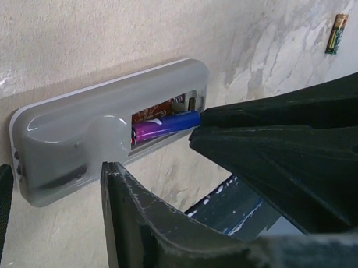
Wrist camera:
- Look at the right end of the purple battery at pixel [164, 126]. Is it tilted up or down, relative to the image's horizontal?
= Up.
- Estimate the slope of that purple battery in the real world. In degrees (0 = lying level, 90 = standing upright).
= 12°.
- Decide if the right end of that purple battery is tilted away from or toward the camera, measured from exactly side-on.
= Away.
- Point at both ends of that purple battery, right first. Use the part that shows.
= [200, 117] and [130, 134]
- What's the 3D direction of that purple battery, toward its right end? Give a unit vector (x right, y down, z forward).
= x=0.76, y=-0.21, z=0.61
